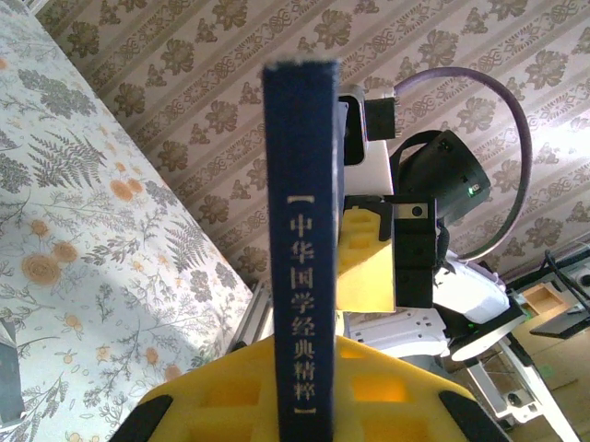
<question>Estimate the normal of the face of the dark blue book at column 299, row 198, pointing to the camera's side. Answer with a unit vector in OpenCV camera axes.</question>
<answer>(-0.05, 0.25, -0.97)</answer>
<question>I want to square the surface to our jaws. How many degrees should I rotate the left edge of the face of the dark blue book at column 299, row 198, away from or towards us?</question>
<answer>turn it 2° towards us</answer>
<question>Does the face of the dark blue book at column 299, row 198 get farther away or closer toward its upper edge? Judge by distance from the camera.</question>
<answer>closer</answer>
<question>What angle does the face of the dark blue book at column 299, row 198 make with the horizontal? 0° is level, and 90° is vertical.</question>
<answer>86°</answer>
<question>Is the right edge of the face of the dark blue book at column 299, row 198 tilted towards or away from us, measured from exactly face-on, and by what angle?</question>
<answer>3° towards</answer>
